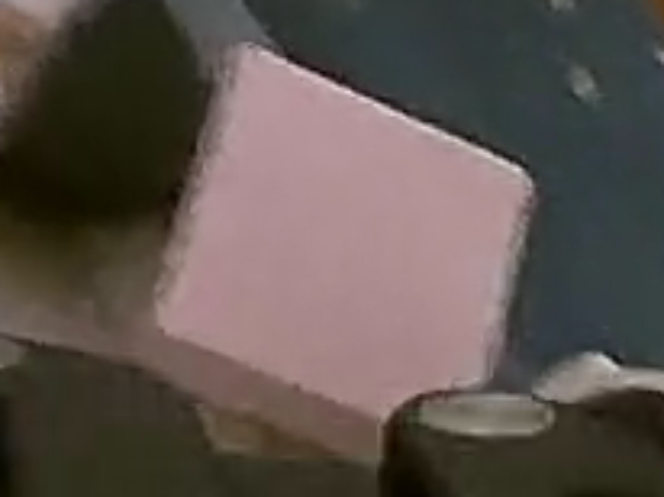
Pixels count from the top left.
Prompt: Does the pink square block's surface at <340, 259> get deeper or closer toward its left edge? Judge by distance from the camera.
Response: Closer

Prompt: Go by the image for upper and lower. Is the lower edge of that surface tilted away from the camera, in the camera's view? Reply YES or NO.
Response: NO

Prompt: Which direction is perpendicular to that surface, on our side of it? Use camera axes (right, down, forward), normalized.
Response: [0.43, -0.40, -0.81]

